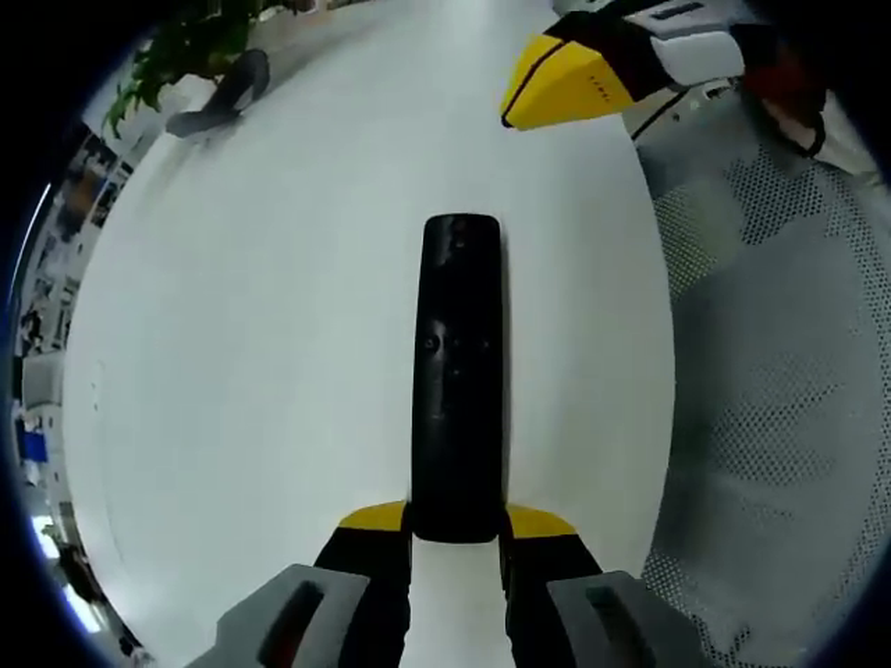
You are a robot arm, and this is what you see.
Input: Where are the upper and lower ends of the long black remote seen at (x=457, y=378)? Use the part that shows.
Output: (x=461, y=214) and (x=453, y=542)
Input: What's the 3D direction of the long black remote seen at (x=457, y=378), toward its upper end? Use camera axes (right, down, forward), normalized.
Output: (0.03, -0.97, 0.23)
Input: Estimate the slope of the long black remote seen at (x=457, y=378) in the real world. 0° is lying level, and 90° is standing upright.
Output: 1 deg
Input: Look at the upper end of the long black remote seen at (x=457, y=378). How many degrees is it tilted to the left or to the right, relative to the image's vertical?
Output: 1 deg to the right
